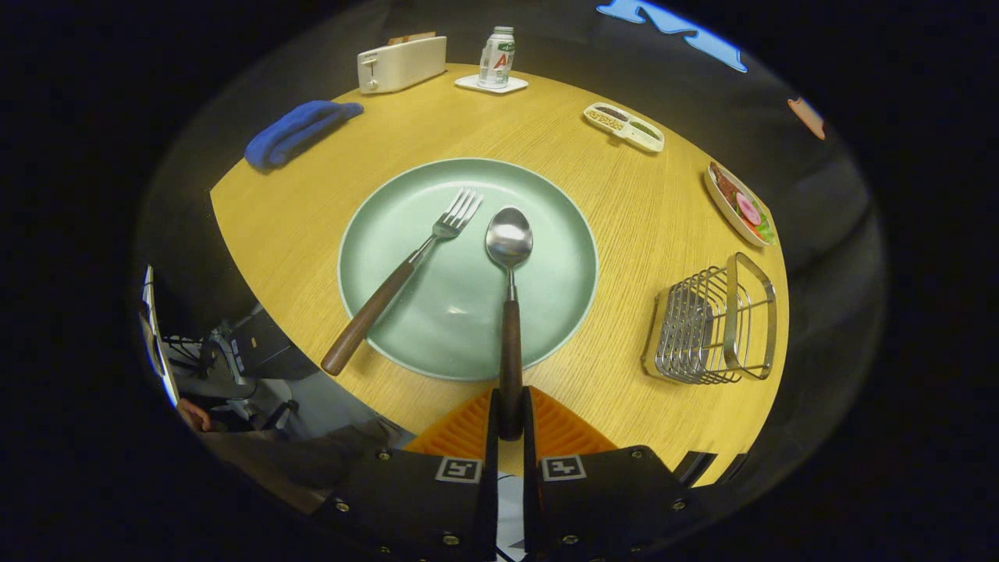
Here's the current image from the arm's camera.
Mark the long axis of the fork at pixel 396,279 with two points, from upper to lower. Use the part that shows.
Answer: 479,194 and 327,372
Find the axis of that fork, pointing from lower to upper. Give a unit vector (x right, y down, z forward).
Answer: x=0.36, y=-0.72, z=0.60
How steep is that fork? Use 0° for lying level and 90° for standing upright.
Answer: 14°
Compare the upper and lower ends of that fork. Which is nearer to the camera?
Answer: Lower
